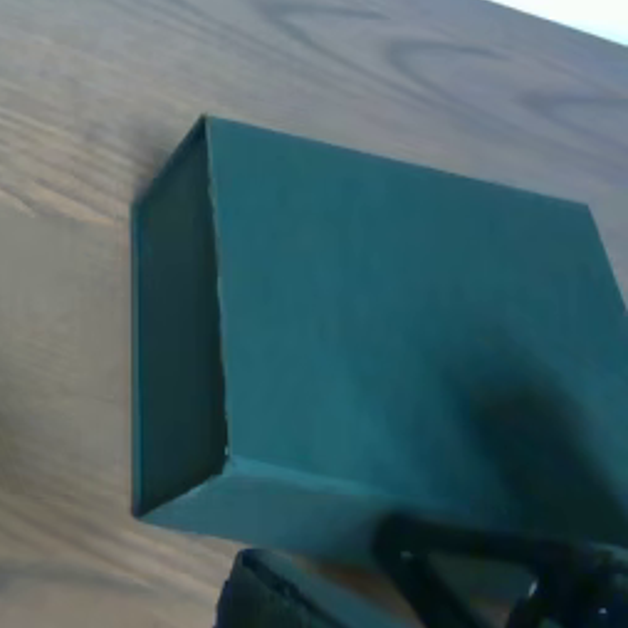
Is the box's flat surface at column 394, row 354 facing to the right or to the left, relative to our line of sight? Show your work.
Normal (right, down, forward): x=0.55, y=-0.45, z=-0.71
Result: To the right.
